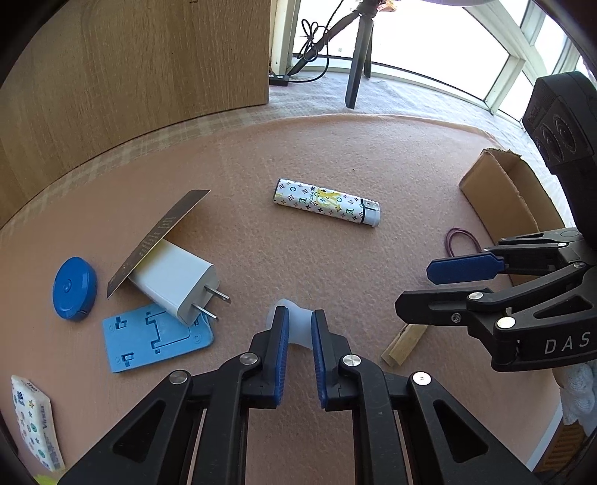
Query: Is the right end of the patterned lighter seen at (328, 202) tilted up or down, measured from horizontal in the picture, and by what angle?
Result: 14° down
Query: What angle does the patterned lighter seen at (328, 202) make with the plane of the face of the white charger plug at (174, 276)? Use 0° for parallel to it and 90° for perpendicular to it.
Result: 3°
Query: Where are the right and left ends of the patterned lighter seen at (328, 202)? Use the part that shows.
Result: (380, 217) and (274, 190)
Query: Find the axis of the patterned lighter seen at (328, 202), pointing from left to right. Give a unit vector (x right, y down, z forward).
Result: (0.97, 0.23, 0.00)
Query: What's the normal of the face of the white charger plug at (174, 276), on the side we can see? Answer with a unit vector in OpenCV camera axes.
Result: (0.09, -0.62, -0.78)
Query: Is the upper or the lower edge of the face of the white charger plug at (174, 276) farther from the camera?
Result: The upper edge
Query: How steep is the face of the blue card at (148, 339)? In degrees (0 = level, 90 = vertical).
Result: 4°
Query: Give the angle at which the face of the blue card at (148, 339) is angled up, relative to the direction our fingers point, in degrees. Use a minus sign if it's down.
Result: 45
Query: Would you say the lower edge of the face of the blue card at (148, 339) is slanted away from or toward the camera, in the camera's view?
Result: Toward the camera
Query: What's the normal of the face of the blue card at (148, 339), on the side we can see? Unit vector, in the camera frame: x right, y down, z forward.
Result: (0.16, -0.53, -0.83)
